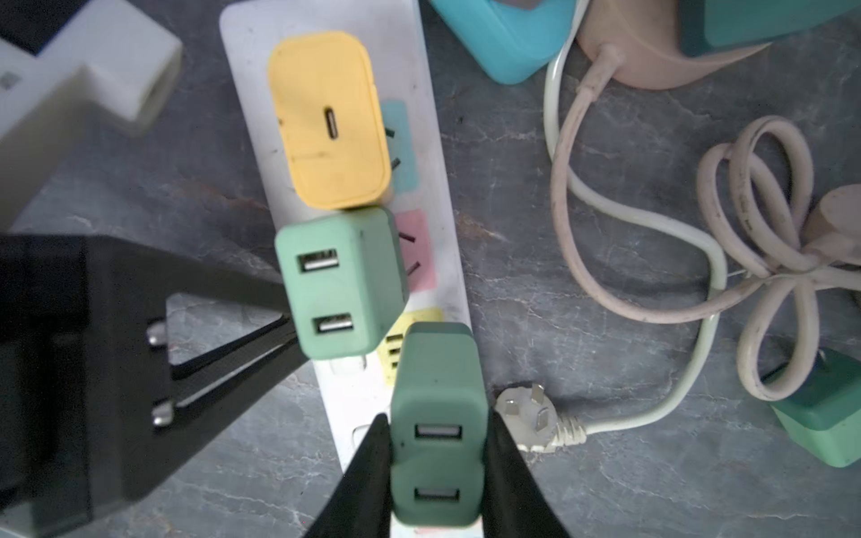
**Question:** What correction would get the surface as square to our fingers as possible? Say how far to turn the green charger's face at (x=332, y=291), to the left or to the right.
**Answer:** turn it 3° left

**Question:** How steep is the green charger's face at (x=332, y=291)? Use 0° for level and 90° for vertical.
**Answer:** 2°

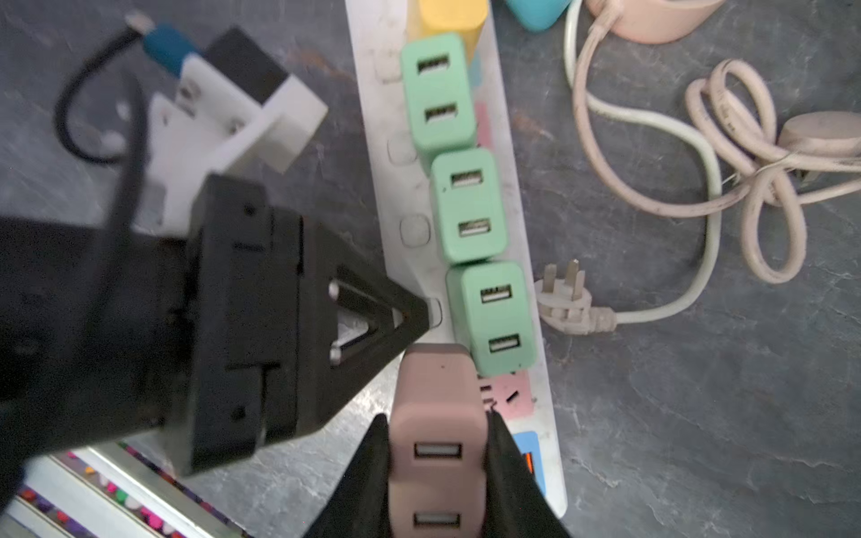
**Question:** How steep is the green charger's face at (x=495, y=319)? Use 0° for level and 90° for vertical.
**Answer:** 1°

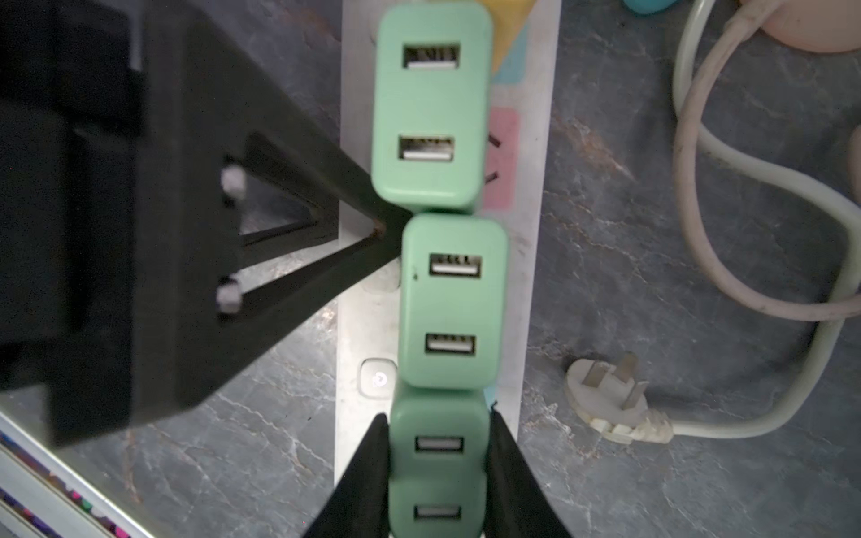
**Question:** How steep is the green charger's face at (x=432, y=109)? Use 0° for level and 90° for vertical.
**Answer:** 6°

